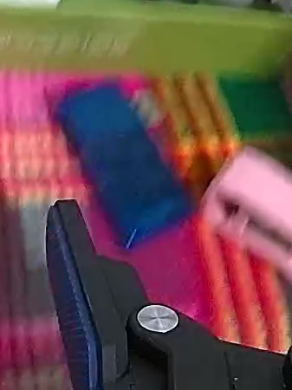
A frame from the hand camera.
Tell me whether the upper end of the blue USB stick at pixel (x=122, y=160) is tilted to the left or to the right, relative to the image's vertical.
left
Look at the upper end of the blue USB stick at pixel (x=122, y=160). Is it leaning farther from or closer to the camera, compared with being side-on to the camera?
farther
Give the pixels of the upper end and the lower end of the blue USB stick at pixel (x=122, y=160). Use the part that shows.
(x=81, y=85) and (x=160, y=236)
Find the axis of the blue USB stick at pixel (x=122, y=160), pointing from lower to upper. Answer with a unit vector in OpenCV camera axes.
[-0.46, -0.86, 0.21]
